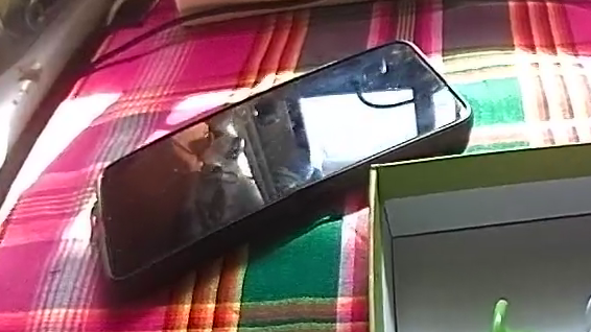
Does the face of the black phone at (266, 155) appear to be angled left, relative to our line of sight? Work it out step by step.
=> Normal (right, down, forward): [-0.25, -0.72, -0.65]
Result: yes
